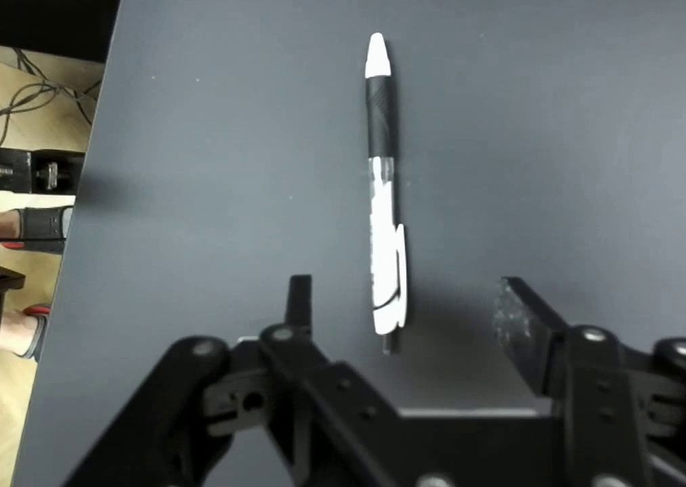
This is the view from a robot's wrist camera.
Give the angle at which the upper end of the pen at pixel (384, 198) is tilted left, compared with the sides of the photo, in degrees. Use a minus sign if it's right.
3
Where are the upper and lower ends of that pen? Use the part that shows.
(376, 33) and (391, 354)
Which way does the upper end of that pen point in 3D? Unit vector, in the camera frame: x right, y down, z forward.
[-0.05, -1.00, -0.02]
